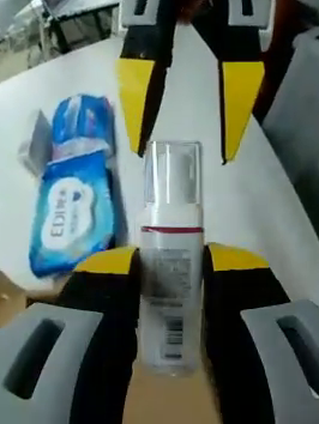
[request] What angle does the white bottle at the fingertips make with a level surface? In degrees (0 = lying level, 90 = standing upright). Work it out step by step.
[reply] Ends: upper (172, 141); lower (169, 374)
Axis, lower to upper (right, down, forward): (0.03, -0.99, 0.10)
Up: (-0.23, -0.42, -0.88)
Result: 19°.
